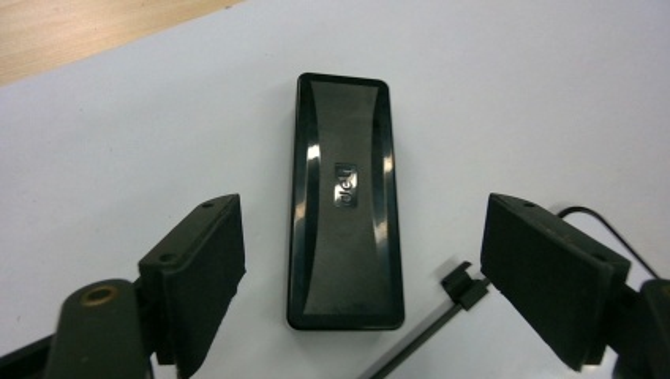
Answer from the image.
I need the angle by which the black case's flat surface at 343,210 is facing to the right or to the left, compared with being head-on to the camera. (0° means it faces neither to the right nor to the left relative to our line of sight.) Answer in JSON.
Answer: {"direction": "right", "degrees": 10}
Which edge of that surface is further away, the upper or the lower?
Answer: upper
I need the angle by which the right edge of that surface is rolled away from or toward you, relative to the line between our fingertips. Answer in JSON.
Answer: {"direction": "away", "degrees": 9}
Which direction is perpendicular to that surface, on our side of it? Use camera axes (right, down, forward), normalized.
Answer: (0.15, -0.36, -0.92)
